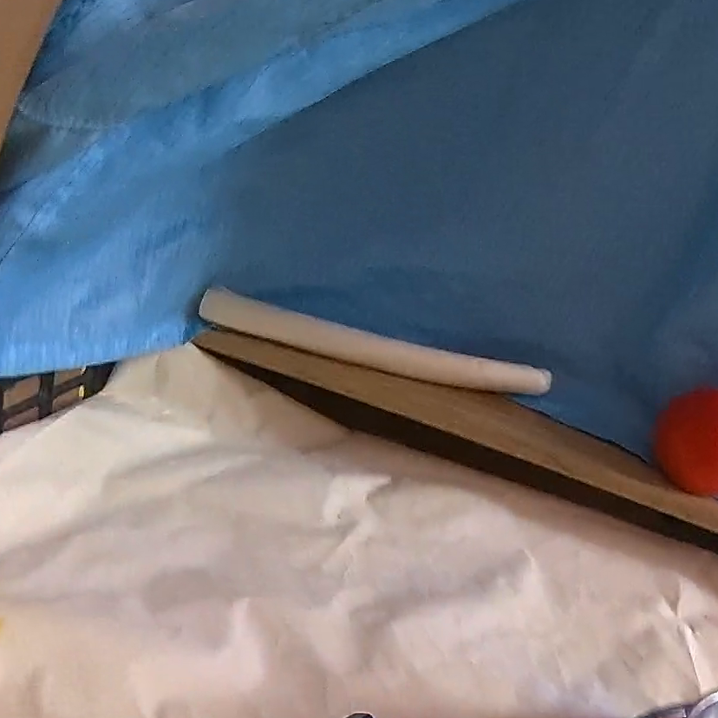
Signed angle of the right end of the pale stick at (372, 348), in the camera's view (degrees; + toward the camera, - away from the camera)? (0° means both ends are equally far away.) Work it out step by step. Ends: right (547, 396); left (198, 309)
Axis, left to right (right, down, forward): (0.97, 0.26, 0.01)
Result: -2
